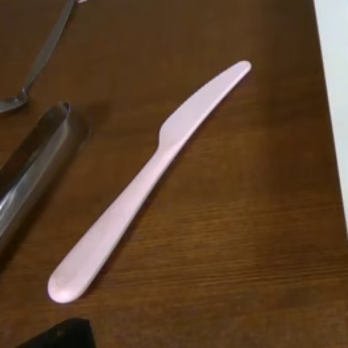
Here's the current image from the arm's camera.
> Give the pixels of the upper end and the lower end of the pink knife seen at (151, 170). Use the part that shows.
(238, 54) and (55, 301)
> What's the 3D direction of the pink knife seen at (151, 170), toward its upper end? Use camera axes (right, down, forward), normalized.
x=0.54, y=-0.79, z=0.30
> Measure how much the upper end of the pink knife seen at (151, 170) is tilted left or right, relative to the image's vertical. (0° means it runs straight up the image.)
right by 36 degrees
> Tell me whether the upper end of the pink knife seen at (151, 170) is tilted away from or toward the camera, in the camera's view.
away
